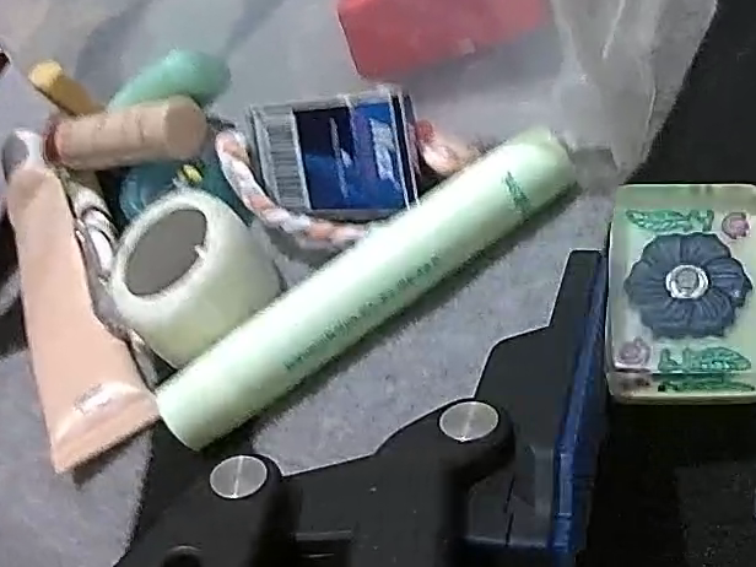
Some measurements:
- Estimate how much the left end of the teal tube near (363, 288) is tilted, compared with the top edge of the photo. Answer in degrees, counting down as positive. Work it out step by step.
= Ends: left (169, 428); right (563, 146)
Result: 36
